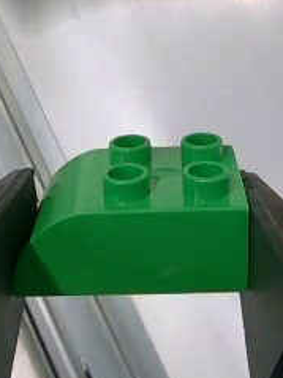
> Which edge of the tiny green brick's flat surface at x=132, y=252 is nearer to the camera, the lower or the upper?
the upper edge
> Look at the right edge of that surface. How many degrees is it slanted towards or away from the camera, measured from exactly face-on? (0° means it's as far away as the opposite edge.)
towards the camera by 4 degrees
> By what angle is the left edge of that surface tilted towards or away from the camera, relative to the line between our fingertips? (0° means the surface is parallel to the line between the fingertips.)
away from the camera by 1 degree
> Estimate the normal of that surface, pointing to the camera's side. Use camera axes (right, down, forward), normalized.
(-0.04, 0.39, -0.92)
